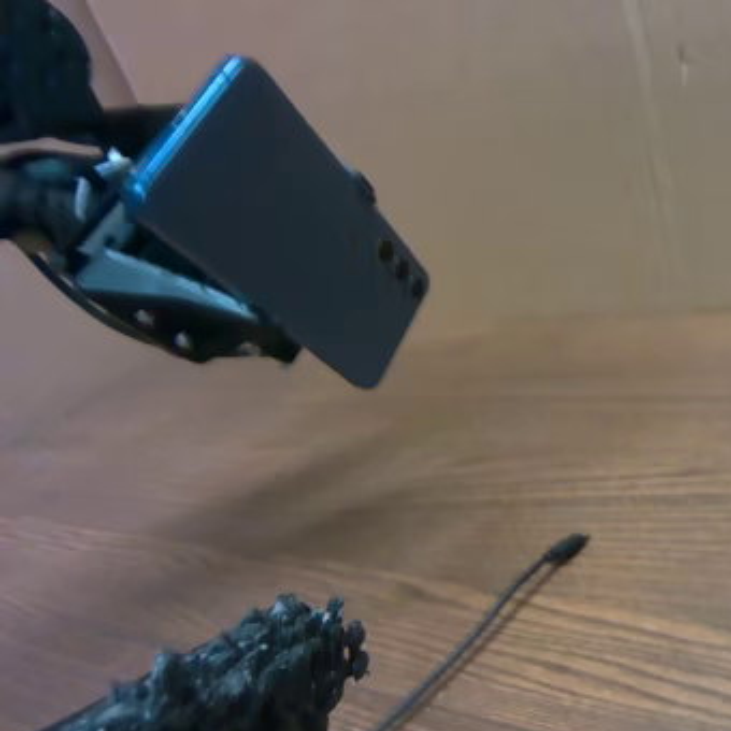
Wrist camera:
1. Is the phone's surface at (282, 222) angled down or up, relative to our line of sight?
down
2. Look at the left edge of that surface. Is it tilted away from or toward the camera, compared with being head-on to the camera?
toward
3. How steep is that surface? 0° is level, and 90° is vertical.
75 degrees
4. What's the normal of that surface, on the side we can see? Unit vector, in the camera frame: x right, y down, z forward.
(0.74, 0.20, -0.64)
